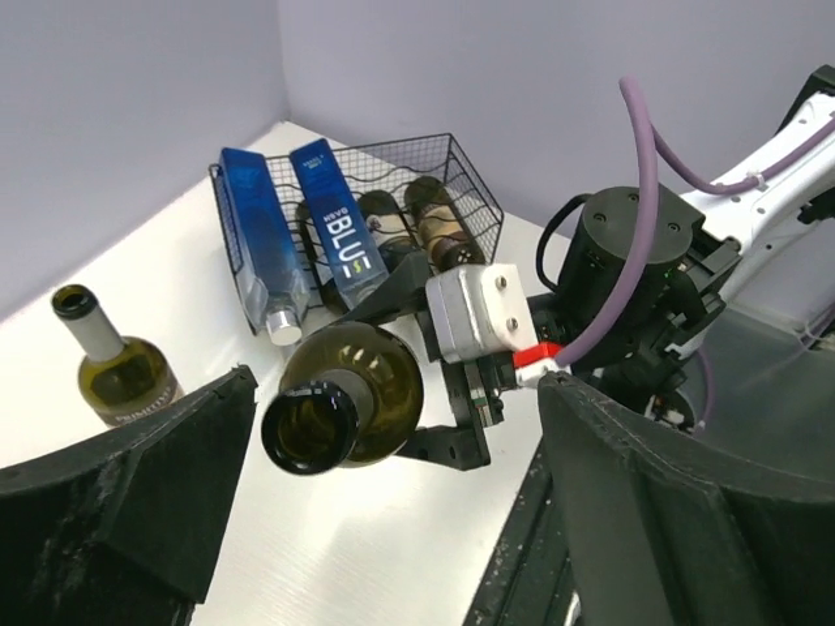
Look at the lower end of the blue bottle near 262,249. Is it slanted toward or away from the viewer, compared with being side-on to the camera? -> Toward
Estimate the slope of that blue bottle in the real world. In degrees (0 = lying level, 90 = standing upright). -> 2°
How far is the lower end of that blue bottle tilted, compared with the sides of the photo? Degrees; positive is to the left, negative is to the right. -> -15
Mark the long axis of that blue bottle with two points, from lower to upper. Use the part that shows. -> 287,345 and 235,146
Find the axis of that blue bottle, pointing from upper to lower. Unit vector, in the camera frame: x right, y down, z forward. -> x=0.35, y=0.78, z=-0.52
